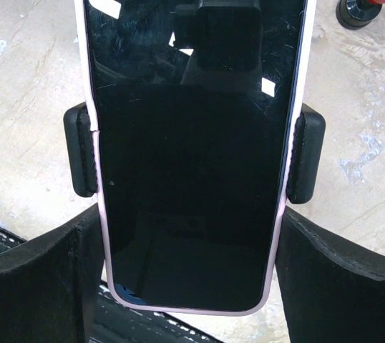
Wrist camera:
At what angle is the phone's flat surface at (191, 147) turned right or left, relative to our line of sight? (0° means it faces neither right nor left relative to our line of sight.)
3 degrees left.
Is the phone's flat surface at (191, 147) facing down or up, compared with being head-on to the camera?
Down.
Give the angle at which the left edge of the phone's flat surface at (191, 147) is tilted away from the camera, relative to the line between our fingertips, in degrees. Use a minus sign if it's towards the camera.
3
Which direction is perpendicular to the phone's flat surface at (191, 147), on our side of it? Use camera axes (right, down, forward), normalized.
(-0.05, 0.36, -0.93)
